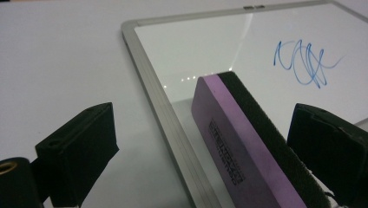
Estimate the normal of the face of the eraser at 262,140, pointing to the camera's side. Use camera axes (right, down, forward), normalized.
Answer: [0.01, -0.59, -0.81]
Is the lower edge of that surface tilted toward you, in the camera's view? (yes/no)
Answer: yes
